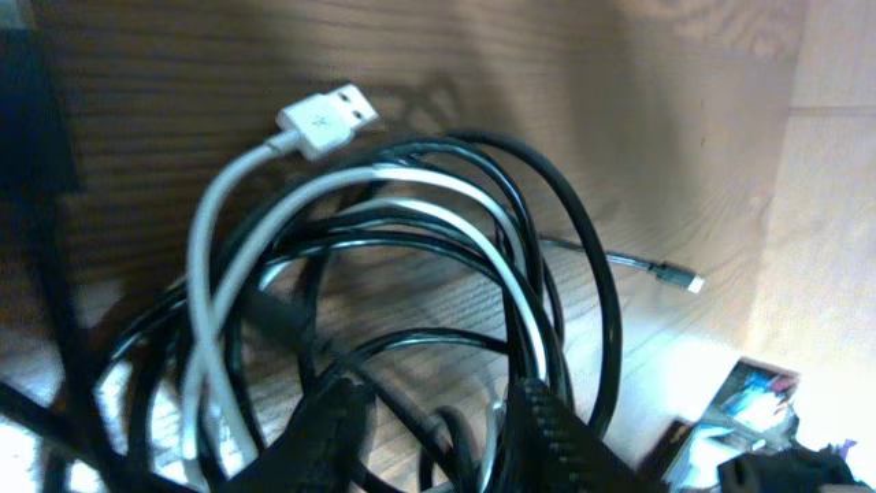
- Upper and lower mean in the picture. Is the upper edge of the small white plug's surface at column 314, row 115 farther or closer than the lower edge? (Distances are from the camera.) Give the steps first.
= Normal (right, down, forward): x=0.71, y=-0.12, z=-0.69
Result: farther
